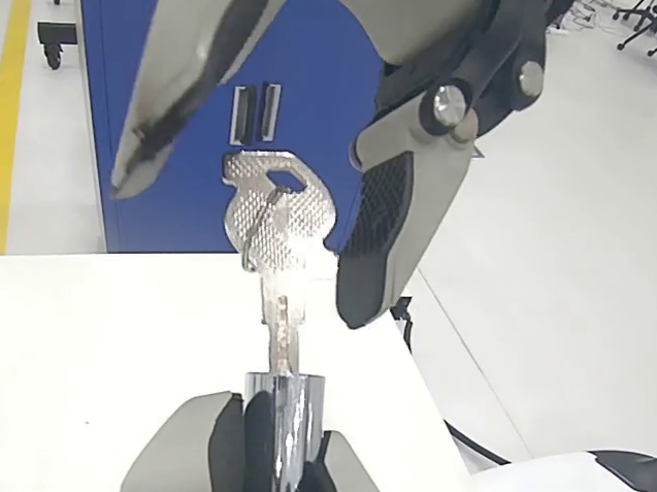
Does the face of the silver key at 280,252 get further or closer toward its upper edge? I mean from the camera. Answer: Further
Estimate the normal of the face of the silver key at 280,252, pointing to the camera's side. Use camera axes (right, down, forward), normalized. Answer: (0.16, -0.36, -0.92)
